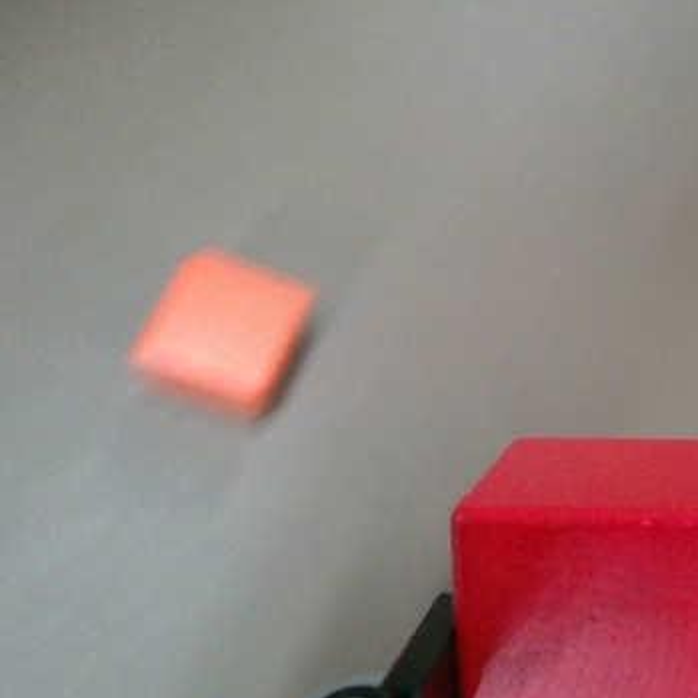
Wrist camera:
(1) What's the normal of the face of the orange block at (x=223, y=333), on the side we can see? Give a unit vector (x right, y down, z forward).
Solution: (0.11, -0.30, -0.95)
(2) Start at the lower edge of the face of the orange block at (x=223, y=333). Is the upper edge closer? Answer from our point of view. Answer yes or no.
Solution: no
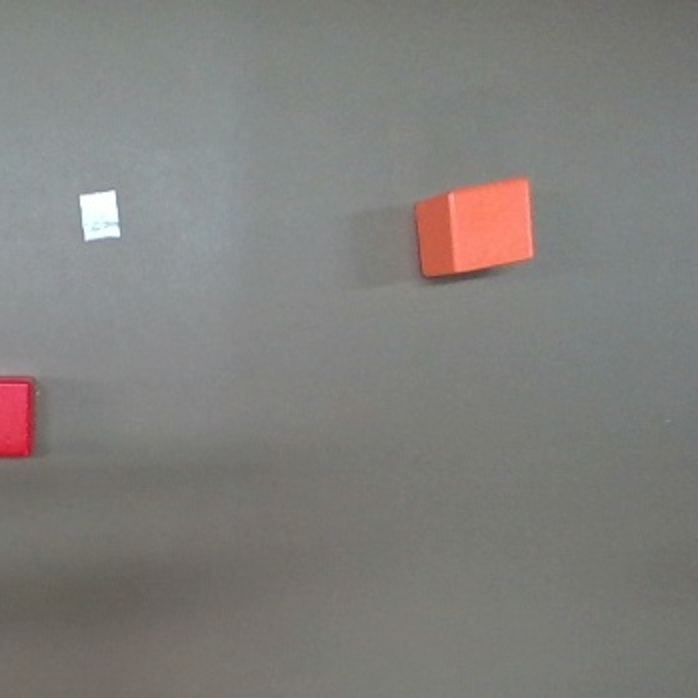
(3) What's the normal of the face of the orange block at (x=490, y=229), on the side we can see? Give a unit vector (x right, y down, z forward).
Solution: (0.33, 0.05, -0.94)
